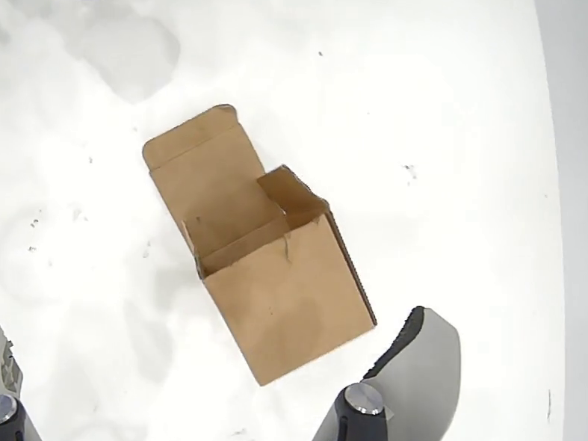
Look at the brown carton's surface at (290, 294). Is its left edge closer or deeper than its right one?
closer
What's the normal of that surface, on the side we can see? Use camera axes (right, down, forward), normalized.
[0.27, -0.02, -0.96]
